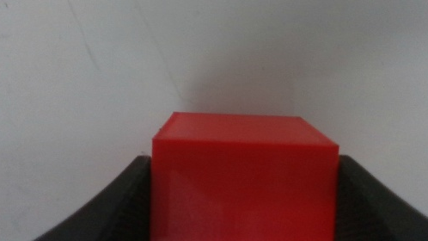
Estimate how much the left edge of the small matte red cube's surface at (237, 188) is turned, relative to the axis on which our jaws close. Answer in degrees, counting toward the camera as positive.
0
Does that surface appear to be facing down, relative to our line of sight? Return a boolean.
True
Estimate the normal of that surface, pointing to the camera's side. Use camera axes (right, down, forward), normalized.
x=0.00, y=0.13, z=-0.99
